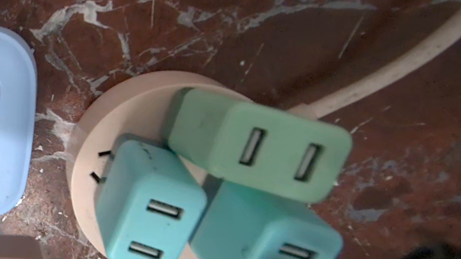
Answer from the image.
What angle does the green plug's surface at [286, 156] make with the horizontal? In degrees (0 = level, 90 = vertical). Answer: 5°
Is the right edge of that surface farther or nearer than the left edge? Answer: farther
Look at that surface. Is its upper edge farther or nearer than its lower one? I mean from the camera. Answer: nearer
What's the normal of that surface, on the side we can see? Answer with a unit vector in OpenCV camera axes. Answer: x=0.46, y=0.24, z=-0.85
